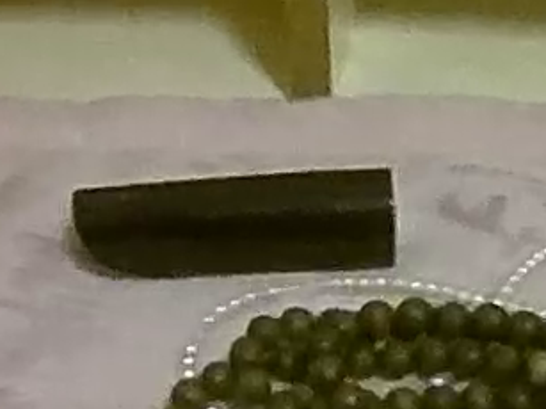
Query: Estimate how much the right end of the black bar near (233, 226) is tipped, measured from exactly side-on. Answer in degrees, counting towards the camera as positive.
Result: 5
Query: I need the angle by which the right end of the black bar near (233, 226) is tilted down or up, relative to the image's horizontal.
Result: 3 degrees up
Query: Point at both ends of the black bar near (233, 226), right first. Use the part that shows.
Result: (396, 217) and (70, 237)
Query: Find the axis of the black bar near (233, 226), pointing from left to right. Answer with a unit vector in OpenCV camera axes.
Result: (1.00, -0.06, -0.06)
